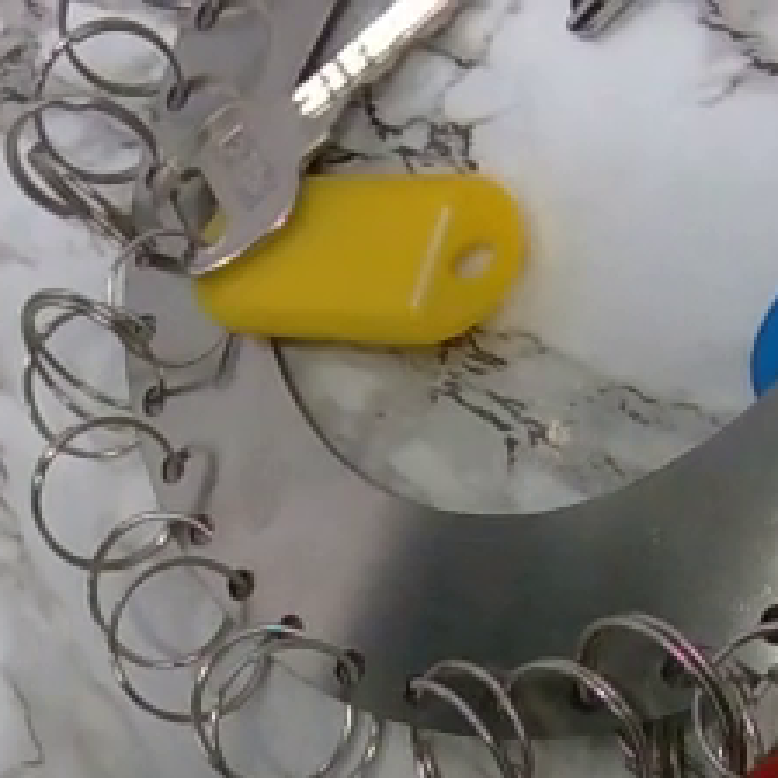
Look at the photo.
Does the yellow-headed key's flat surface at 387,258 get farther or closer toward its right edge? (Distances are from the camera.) Closer
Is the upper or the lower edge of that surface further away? Upper
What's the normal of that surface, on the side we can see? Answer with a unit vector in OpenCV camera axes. x=-0.41, y=-0.40, z=-0.82
